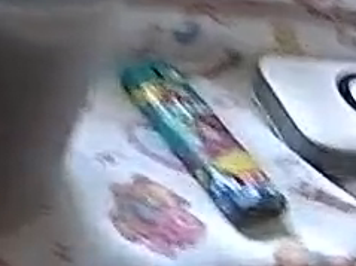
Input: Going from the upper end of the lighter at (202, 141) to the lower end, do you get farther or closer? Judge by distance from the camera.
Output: Closer
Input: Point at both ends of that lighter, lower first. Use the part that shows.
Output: (271, 223) and (132, 61)
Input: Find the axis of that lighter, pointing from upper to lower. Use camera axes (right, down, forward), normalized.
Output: x=0.51, y=0.59, z=-0.62
